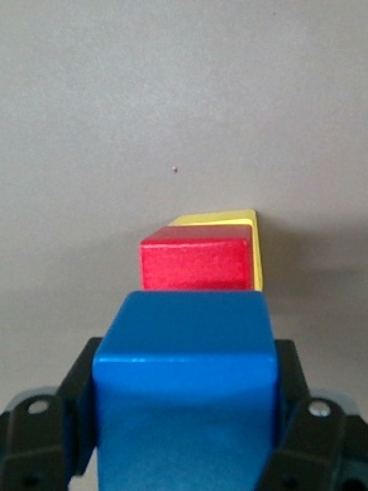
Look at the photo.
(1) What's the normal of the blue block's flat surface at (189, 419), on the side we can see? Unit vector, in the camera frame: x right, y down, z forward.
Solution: (-0.09, 0.22, -0.97)
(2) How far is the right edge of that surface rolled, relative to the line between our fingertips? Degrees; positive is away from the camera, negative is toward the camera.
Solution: -1
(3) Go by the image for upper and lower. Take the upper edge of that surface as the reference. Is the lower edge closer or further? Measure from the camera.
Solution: further
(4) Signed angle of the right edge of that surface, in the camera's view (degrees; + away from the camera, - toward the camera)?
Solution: -5
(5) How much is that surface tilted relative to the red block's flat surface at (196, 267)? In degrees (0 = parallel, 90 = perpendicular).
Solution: 10 degrees
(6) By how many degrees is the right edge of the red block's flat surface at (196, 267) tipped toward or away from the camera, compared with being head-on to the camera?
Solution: toward by 13 degrees
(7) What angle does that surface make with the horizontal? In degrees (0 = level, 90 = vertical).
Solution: 5 degrees
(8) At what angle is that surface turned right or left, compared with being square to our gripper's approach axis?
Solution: left by 10 degrees
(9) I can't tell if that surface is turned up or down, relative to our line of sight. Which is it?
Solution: down
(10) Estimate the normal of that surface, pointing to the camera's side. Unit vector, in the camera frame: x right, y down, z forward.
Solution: (-0.25, 0.13, -0.96)
